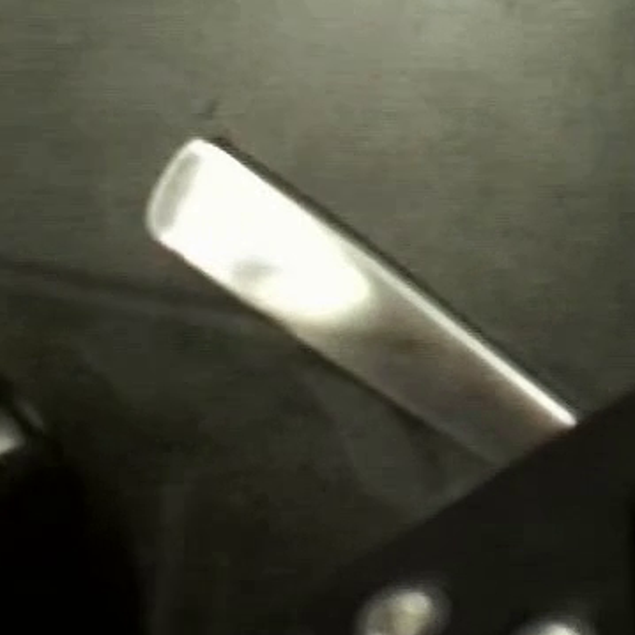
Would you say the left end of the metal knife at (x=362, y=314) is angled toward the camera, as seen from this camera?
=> no
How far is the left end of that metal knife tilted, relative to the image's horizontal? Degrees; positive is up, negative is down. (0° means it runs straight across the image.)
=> 36
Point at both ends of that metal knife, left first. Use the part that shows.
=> (x=160, y=168) and (x=552, y=452)
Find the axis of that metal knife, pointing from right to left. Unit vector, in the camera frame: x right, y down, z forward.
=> x=-0.74, y=-0.58, z=0.33
